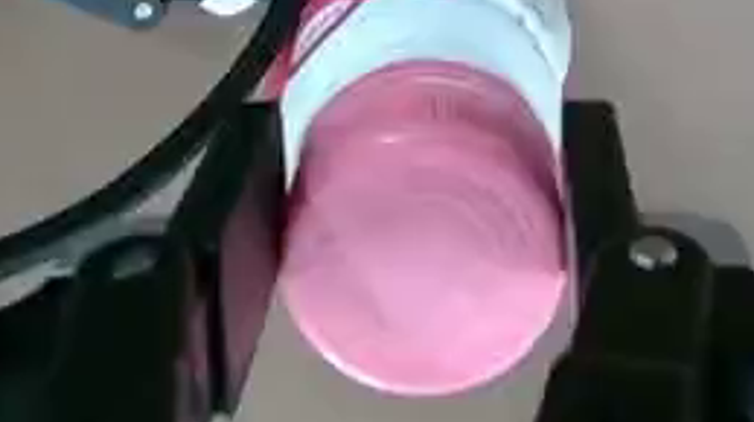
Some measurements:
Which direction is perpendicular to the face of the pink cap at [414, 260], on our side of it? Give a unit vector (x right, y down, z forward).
(-0.13, 0.19, -0.97)
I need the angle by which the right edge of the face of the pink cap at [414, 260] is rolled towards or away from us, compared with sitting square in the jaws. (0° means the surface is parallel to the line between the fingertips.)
Towards by 2 degrees.
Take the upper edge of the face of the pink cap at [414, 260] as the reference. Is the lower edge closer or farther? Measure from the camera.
Farther.
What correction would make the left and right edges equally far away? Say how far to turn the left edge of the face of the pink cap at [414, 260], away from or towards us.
Turn it towards us by 6 degrees.
